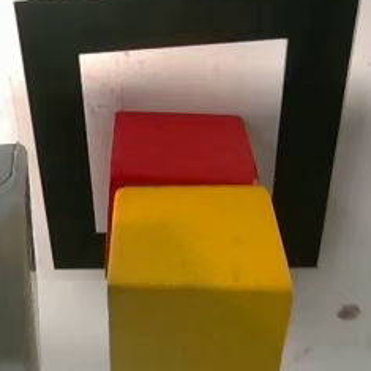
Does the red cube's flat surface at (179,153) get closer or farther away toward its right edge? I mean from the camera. farther away
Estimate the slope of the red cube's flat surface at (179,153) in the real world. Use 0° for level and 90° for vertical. 90 degrees
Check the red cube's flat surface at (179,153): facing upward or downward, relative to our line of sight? up
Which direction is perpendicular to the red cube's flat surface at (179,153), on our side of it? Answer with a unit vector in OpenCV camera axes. (0.11, -0.83, -0.55)
